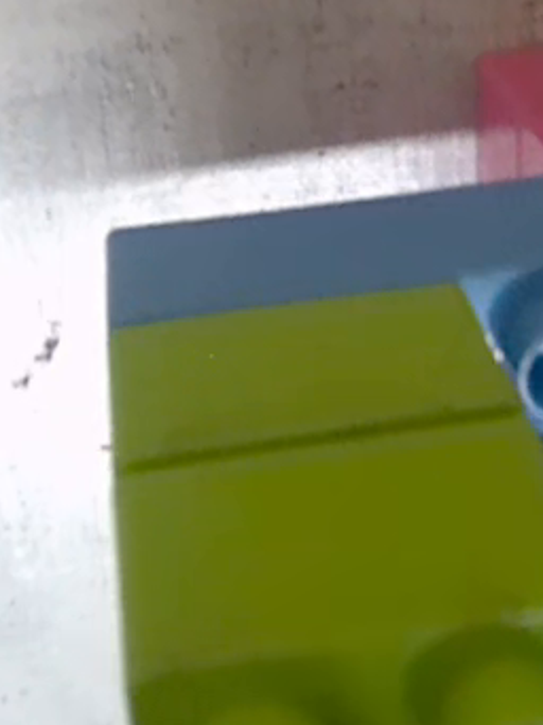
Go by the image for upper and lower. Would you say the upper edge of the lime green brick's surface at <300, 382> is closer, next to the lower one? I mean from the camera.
no
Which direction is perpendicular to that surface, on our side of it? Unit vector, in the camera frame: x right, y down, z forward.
(-0.07, -0.86, -0.50)
